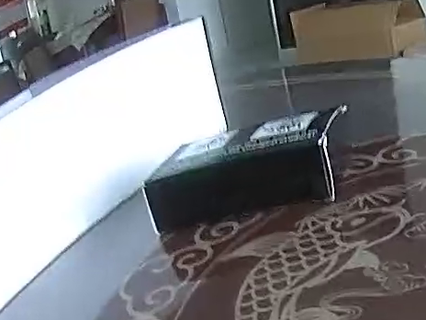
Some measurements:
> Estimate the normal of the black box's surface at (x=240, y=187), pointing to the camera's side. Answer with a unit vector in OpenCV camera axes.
(-0.31, 0.34, -0.89)
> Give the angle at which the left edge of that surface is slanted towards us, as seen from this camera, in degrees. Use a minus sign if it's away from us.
-17
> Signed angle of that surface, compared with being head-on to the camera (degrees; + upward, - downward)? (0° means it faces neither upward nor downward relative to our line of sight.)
-23
